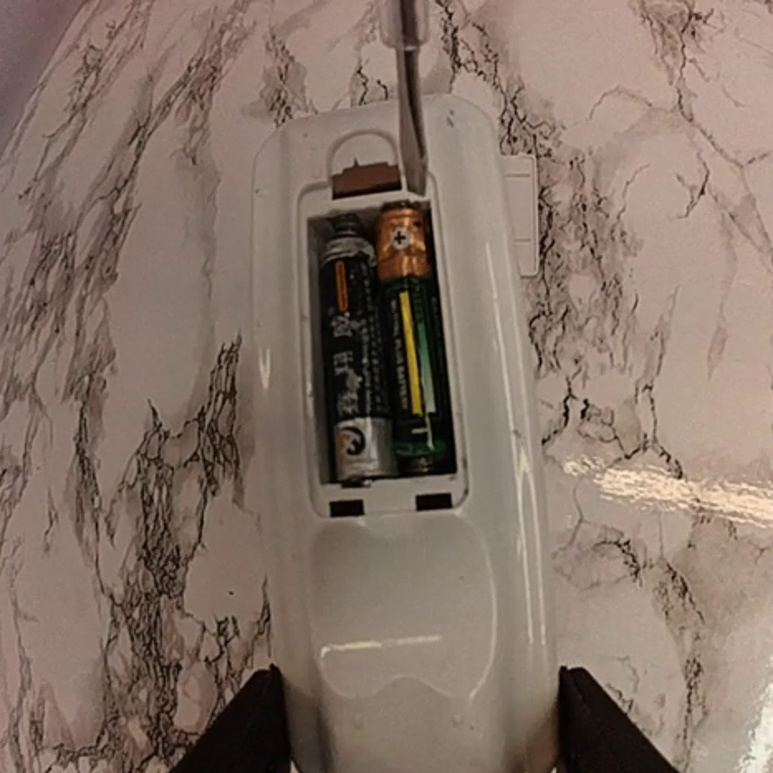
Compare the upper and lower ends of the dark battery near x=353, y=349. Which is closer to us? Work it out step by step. Ends: upper x=343, y=215; lower x=365, y=483
Axis, lower to upper (right, down, forward): (-0.09, -0.97, 0.22)
Result: the lower end
